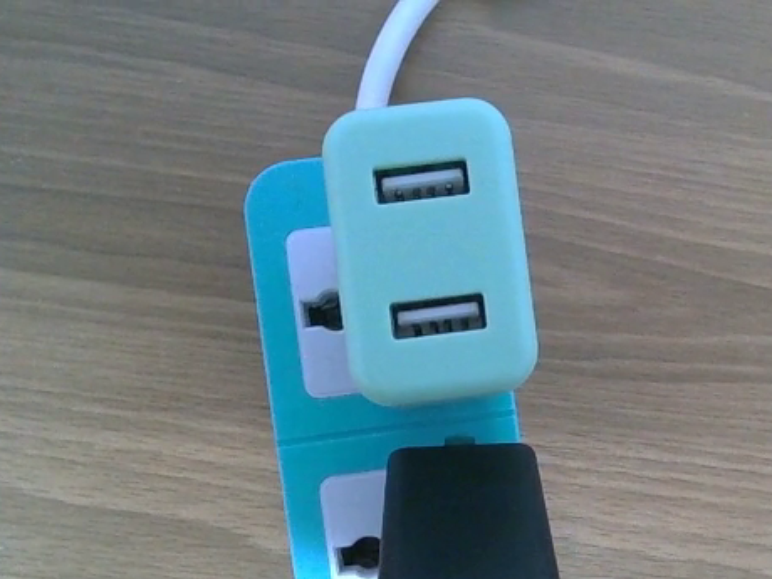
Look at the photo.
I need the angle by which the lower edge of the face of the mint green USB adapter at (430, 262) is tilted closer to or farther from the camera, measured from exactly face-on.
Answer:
4° closer
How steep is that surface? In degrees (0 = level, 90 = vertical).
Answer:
9°
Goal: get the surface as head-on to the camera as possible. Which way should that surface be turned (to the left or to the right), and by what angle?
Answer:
Turn it 4° left
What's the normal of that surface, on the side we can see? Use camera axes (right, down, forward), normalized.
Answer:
[0.00, -0.04, -1.00]
